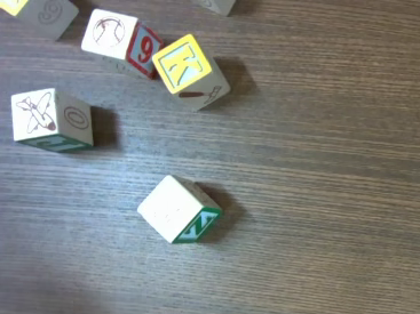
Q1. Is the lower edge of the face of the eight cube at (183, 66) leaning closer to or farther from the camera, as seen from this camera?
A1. closer

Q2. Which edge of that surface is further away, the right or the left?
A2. left

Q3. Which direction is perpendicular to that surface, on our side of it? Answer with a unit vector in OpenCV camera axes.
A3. x=-0.40, y=-0.19, z=-0.90

